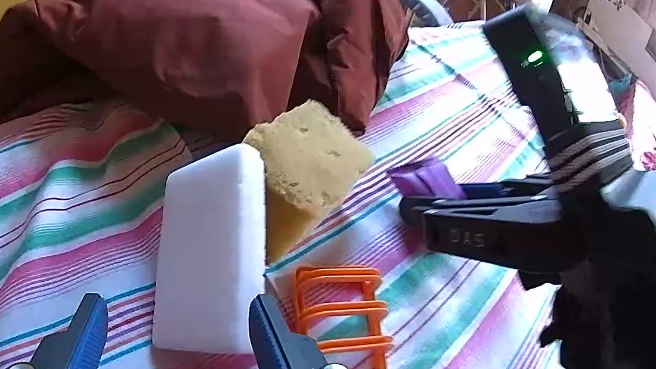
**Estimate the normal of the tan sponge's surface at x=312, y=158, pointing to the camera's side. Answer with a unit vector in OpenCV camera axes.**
[0.51, -0.56, -0.65]

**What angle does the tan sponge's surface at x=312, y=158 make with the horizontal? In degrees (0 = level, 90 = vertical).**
15°.

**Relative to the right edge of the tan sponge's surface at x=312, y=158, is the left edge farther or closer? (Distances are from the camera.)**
Closer.

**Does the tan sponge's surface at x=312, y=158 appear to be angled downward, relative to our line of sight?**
No.

